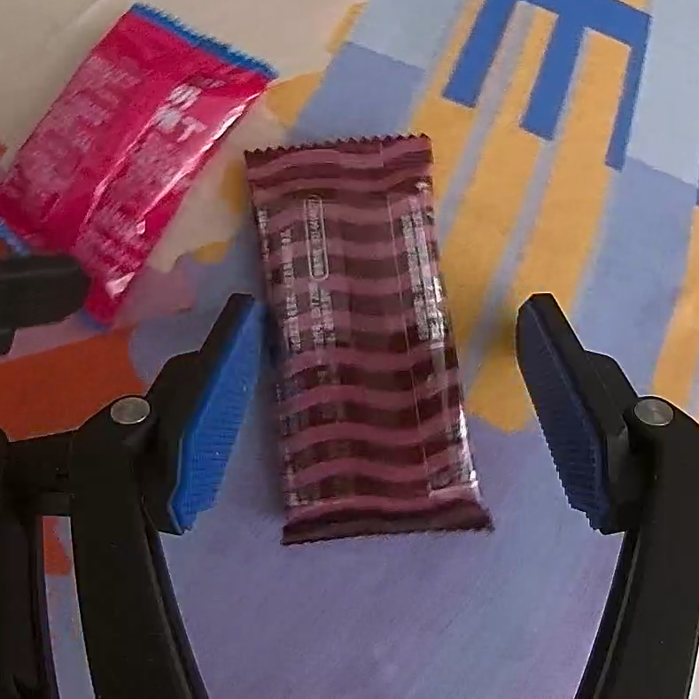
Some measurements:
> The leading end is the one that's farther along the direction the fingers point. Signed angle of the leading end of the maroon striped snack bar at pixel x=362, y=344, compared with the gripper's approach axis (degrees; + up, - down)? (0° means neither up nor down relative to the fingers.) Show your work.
Ends: upper x=339, y=138; lower x=390, y=547
Axis, lower to upper (right, down, forward): [-0.11, -0.99, 0.03]
Fingers: [0.07, -0.57, 0.82]
Result: 54
